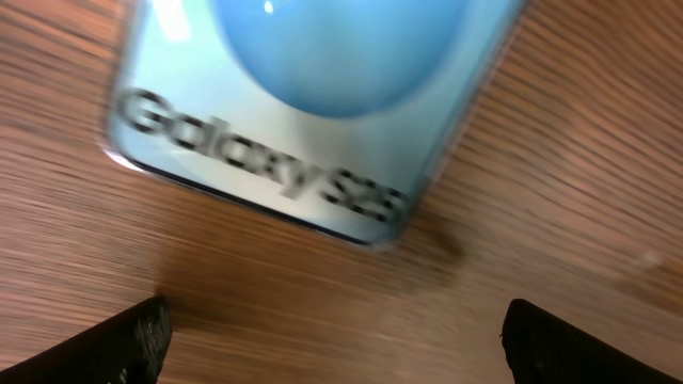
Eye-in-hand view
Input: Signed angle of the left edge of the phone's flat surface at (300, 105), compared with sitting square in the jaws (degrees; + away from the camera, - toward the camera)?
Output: -8
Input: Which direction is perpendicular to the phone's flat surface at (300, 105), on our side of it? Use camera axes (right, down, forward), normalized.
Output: x=0.13, y=0.37, z=-0.92
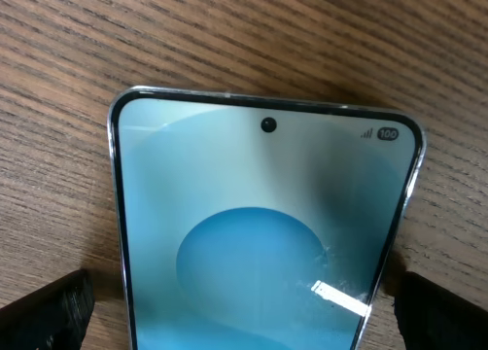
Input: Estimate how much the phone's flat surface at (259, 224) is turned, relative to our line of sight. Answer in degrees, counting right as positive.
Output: 3
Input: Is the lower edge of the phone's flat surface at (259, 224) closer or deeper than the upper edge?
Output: deeper
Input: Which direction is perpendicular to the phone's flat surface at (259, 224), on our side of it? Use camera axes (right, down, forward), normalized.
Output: x=0.00, y=0.40, z=-0.92
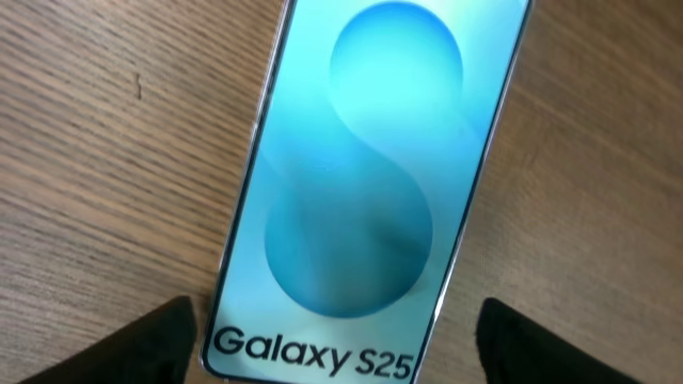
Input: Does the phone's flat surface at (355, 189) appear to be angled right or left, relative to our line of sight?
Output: right
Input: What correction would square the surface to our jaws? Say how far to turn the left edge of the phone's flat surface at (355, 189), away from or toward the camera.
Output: turn it 12 degrees away from the camera
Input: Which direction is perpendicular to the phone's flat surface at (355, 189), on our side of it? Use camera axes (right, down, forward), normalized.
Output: x=0.20, y=0.12, z=-0.97
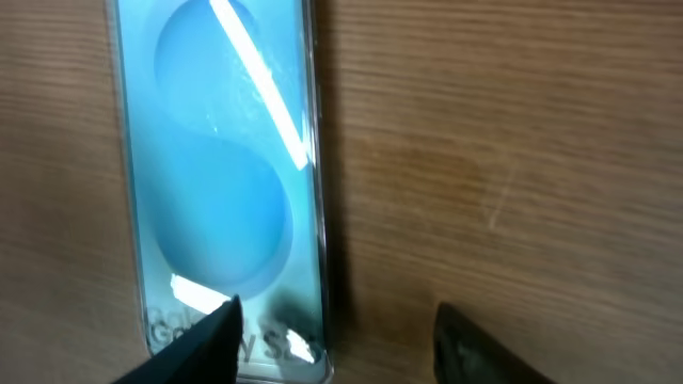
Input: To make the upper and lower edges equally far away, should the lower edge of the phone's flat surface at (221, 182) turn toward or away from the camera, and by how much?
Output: turn it 3 degrees toward the camera
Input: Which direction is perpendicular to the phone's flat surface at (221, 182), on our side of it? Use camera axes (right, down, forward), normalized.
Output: x=-0.28, y=0.07, z=-0.96
